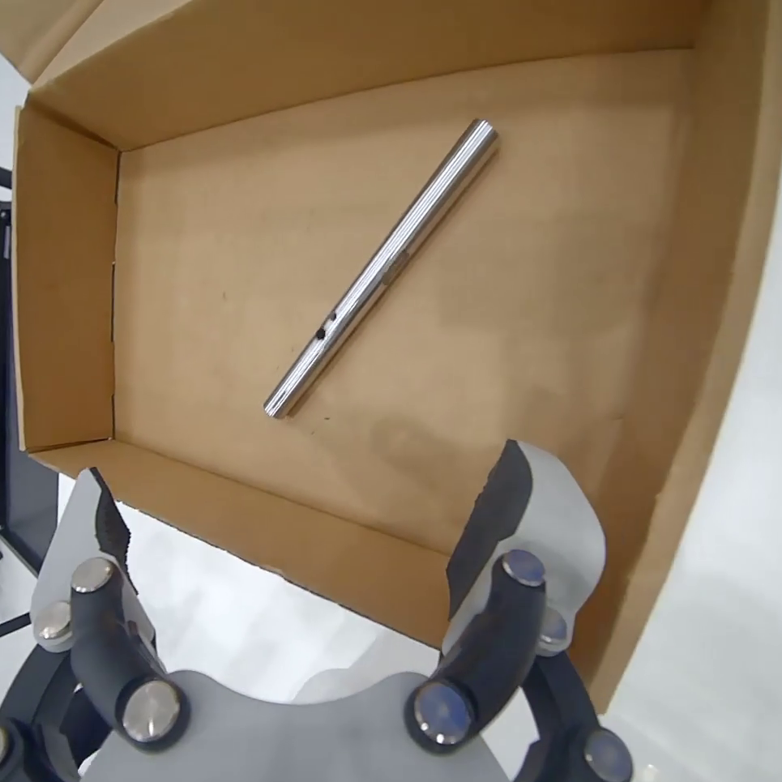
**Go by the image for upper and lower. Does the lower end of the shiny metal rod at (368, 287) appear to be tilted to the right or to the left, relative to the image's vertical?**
to the left

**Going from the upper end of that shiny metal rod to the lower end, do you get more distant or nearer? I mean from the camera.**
more distant

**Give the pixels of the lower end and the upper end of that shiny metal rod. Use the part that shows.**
(270, 416) and (492, 126)

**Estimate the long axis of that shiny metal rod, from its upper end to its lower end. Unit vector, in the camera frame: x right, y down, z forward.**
[-0.64, 0.71, 0.29]

